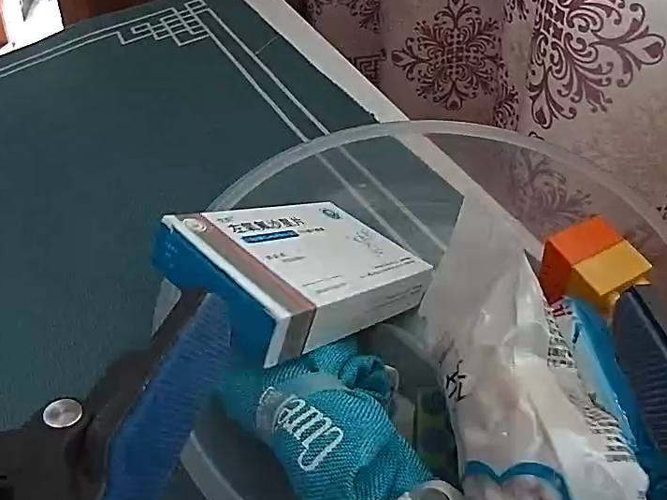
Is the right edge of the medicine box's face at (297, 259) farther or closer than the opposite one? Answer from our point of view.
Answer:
farther
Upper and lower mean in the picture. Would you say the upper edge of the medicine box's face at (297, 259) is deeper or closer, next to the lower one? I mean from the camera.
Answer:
deeper
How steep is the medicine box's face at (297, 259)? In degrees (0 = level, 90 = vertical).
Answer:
29°
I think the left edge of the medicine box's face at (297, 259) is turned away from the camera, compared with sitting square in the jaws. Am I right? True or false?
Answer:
false
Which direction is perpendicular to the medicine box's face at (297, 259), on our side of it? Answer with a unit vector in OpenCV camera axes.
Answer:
[0.31, -0.83, -0.47]
